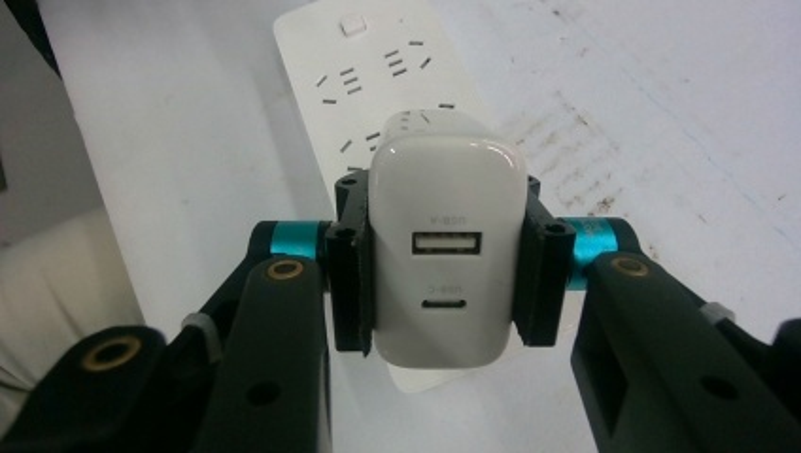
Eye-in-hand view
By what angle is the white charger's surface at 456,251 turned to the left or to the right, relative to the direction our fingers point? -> to the right by 1°
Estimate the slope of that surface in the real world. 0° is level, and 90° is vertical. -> 36°
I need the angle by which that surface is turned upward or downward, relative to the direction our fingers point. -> 0°
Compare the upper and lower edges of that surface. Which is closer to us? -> the upper edge
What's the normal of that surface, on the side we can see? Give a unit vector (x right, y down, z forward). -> (0.02, 0.31, -0.95)
